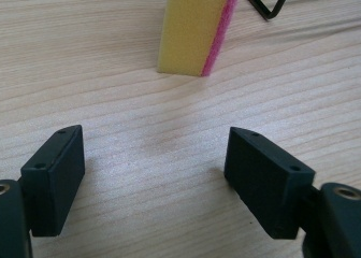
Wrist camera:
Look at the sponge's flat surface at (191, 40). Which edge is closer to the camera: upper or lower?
upper
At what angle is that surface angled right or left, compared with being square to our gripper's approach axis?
left by 13°
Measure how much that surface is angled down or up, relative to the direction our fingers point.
down by 42°
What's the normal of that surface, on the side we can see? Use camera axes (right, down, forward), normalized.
x=-0.06, y=0.85, z=-0.52
